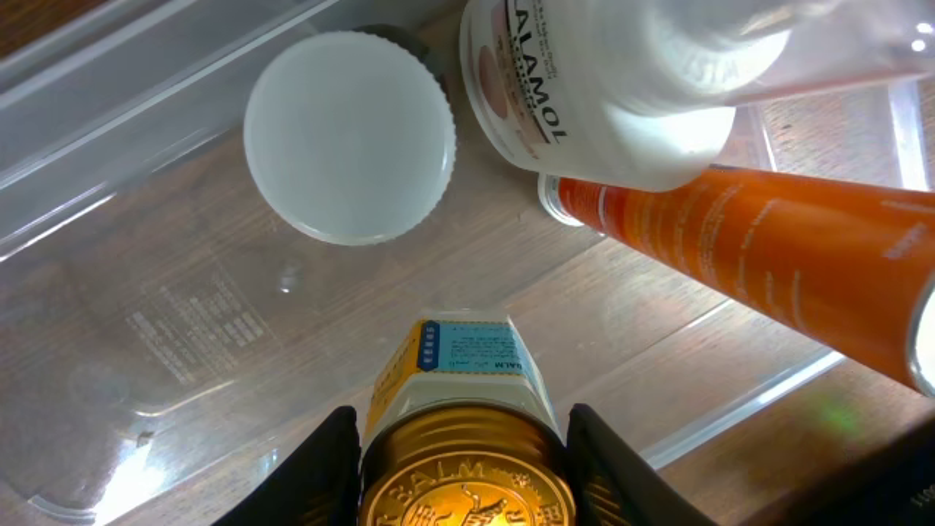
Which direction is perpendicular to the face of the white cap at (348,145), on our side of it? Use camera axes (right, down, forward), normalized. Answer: [0.10, 0.29, -0.95]
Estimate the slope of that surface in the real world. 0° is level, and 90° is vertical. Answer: 3°
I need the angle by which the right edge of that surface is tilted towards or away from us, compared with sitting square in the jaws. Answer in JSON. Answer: {"direction": "away", "degrees": 6}
